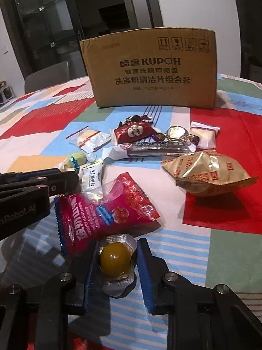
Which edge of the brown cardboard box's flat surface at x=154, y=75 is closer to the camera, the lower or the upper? The upper edge.
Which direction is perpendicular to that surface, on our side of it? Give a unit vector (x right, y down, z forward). (-0.23, 0.72, -0.66)
